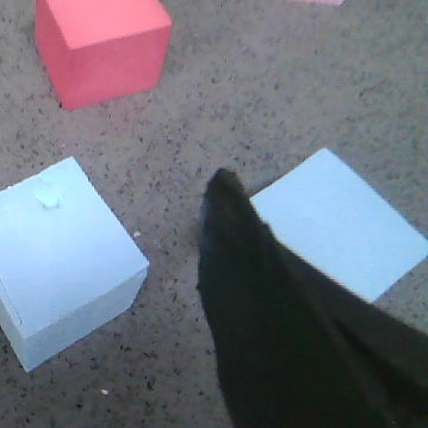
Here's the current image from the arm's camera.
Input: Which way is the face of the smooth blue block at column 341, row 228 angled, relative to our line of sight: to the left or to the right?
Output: right
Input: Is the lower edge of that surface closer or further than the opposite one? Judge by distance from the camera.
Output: closer
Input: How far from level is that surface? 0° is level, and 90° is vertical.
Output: 8 degrees
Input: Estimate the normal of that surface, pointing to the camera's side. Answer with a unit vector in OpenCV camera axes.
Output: x=0.13, y=-0.51, z=-0.85
